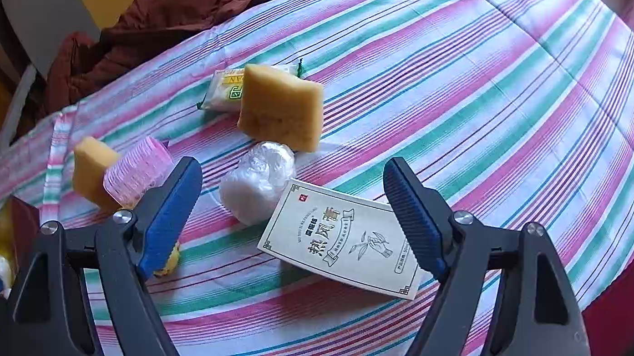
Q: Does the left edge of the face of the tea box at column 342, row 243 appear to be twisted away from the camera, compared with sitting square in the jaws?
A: yes
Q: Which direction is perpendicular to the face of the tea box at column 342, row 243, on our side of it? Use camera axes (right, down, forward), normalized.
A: x=-0.22, y=-0.36, z=-0.91
